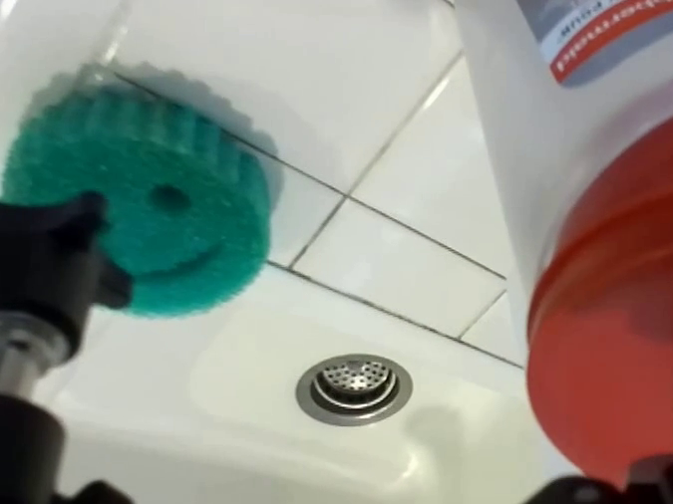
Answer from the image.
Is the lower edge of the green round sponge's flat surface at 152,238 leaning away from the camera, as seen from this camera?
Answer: Yep.
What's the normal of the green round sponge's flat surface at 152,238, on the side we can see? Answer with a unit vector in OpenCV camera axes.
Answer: x=0.06, y=0.57, z=-0.82
